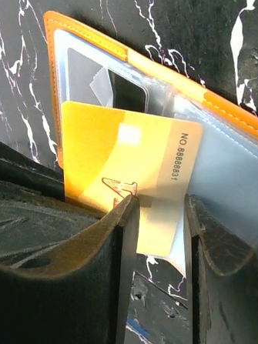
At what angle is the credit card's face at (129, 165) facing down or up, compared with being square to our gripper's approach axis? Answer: Up by 13°.
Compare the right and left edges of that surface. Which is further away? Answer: Left.
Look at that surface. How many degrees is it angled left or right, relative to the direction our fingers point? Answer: Left by 1°.
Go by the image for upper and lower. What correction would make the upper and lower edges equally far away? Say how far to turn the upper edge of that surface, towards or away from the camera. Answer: Turn it away from the camera by 37°.
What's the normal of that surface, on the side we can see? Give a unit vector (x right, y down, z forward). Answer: x=-0.11, y=0.62, z=-0.78
